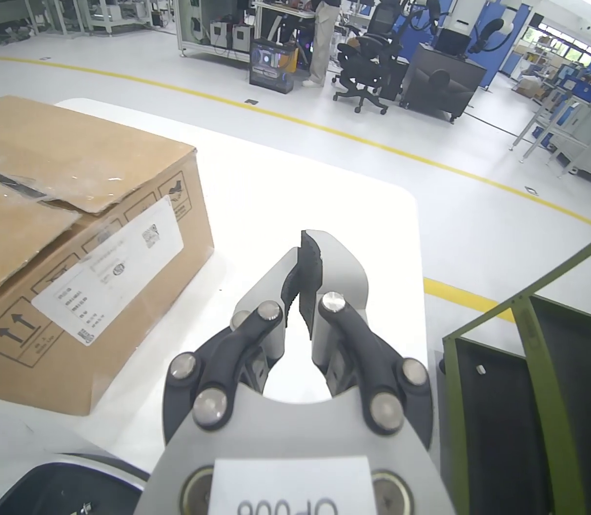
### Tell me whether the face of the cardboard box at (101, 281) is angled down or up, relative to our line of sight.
down

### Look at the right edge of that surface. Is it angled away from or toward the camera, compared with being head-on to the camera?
away

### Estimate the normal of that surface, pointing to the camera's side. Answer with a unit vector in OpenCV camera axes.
[0.93, 0.34, -0.13]

